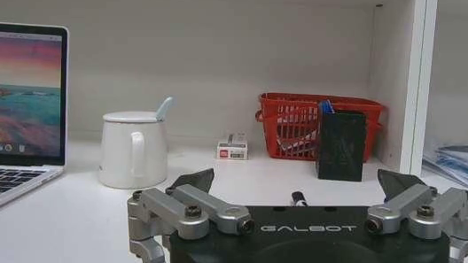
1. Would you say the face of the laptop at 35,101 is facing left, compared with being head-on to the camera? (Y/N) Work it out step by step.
Normal (right, down, forward): (-0.10, 0.18, -0.98)
Result: Y
